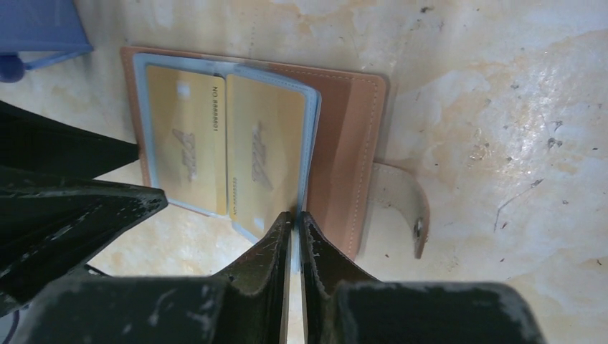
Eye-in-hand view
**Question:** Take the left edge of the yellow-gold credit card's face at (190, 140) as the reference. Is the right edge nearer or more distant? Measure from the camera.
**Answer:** nearer

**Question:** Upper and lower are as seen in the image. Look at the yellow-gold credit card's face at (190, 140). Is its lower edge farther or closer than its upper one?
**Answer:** farther

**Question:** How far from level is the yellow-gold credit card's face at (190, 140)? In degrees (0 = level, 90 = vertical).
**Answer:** 2 deg

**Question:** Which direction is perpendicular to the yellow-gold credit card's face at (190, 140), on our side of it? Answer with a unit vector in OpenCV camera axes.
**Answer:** x=-0.43, y=0.32, z=-0.84

